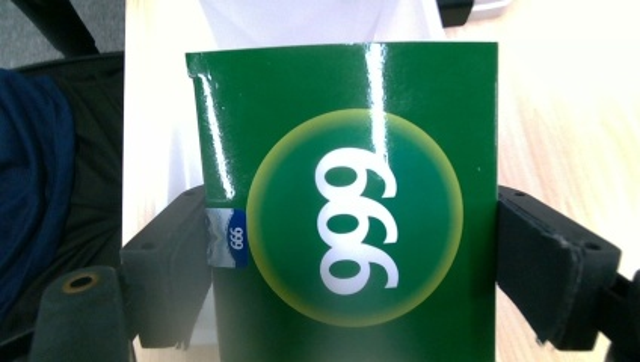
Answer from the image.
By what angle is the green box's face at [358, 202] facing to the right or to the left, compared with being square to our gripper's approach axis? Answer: left by 1 deg
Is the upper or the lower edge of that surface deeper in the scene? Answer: lower
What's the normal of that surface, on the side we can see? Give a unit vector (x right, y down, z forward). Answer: (0.00, 0.14, -0.99)
